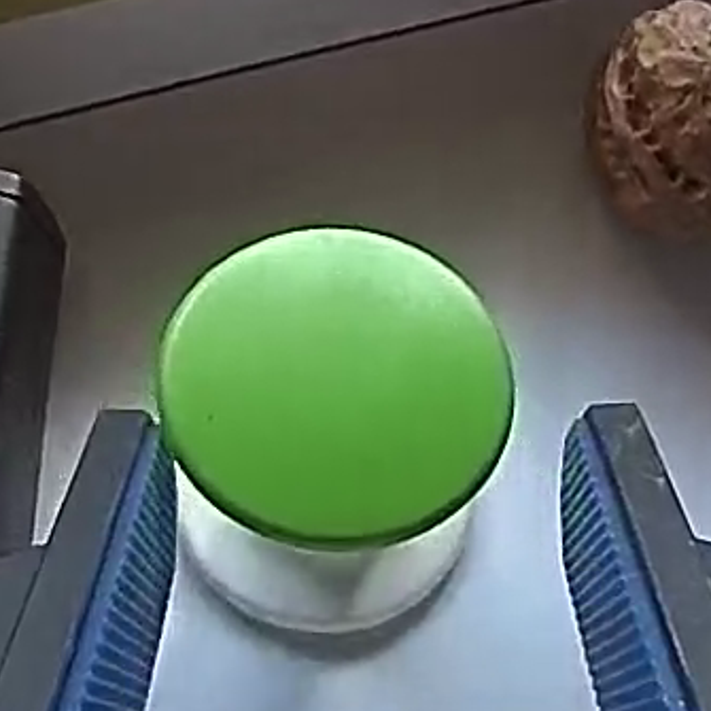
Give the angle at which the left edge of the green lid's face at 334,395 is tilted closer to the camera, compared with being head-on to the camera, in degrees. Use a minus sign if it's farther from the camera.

3

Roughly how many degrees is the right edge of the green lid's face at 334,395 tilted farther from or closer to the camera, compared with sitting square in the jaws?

farther by 3 degrees

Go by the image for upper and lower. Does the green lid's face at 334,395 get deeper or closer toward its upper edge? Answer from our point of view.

deeper

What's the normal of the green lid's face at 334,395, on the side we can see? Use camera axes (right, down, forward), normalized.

x=0.07, y=-0.44, z=-0.90

